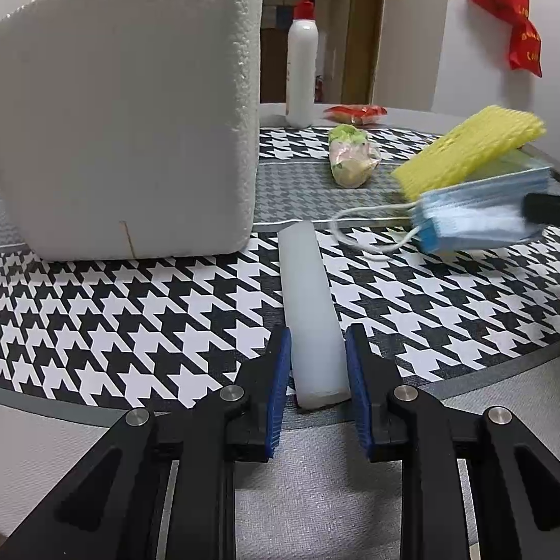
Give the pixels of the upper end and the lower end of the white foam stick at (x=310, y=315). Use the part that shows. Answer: (x=293, y=223) and (x=328, y=406)
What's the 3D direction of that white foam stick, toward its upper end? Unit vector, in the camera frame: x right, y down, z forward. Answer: x=-0.07, y=-0.68, z=0.73
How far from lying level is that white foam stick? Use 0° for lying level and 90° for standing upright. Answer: 0°
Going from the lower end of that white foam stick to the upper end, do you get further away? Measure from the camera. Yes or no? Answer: yes
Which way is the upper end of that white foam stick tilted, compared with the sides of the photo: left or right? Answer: left
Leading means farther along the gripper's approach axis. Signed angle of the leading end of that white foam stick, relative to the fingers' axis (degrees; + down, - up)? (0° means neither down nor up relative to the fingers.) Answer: -23
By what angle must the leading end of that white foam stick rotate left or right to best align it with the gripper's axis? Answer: turn it right by 9°
